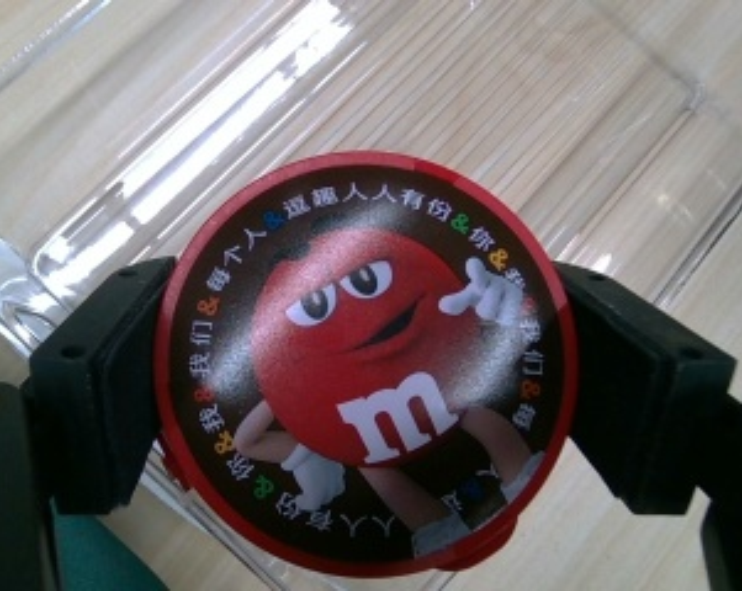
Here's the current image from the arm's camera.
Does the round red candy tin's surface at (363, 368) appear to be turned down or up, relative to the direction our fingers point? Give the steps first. Normal (right, down, forward): x=0.10, y=-0.08, z=-0.99
Fingers: x=-0.09, y=-0.30, z=0.95
Result: Up.
